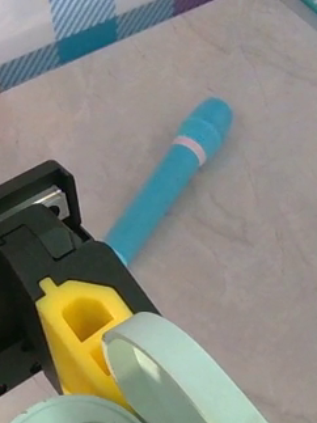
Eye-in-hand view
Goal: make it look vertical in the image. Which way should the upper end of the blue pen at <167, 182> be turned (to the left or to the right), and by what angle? Turn it left by 37°.
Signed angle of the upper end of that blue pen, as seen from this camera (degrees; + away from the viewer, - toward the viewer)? 31
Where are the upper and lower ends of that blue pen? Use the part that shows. <225, 103> and <113, 254>
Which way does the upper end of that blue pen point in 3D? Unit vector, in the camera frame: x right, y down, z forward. x=0.53, y=-0.72, z=0.46
